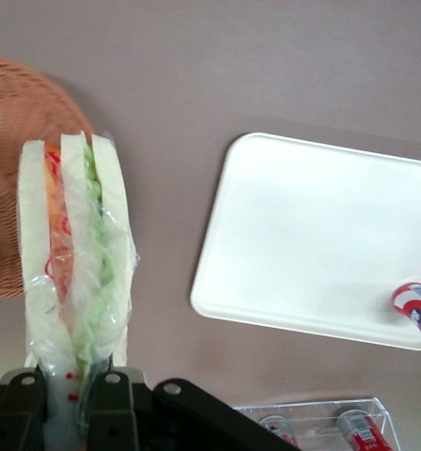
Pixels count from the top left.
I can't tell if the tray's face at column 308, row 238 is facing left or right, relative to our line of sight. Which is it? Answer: Right
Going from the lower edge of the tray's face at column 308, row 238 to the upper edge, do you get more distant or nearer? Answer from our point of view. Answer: Nearer
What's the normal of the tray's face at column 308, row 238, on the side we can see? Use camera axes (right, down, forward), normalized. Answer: x=0.18, y=0.34, z=-0.92
